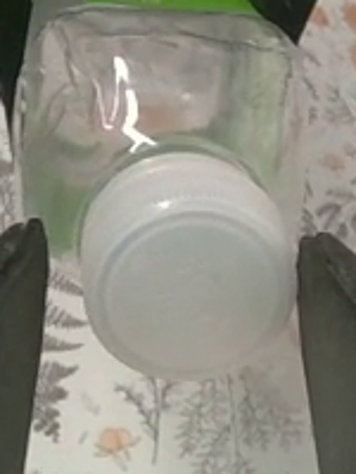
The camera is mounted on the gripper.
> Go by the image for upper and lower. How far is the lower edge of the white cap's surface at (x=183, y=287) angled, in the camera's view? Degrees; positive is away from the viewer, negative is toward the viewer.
28
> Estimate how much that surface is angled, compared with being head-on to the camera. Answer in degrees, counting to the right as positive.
7
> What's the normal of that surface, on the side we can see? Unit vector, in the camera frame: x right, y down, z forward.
[0.11, 0.42, -0.90]
